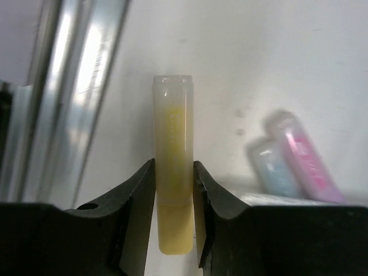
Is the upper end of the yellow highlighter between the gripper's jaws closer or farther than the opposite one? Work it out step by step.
Ends: upper (174, 75); lower (174, 254)
Axis, lower to upper (right, down, forward): (0.01, -0.99, -0.14)
Result: closer
